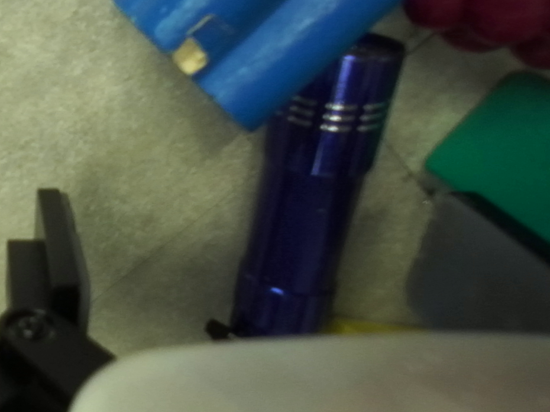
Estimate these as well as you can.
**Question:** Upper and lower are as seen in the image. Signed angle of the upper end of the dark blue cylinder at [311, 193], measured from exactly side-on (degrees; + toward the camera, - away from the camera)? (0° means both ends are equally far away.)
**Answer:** 28

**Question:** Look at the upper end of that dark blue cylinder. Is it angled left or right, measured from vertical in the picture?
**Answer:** Right.

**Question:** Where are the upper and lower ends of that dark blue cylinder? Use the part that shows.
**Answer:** [364, 32] and [262, 344]

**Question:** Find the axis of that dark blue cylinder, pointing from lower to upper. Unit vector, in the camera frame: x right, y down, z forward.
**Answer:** x=0.23, y=-0.85, z=-0.47

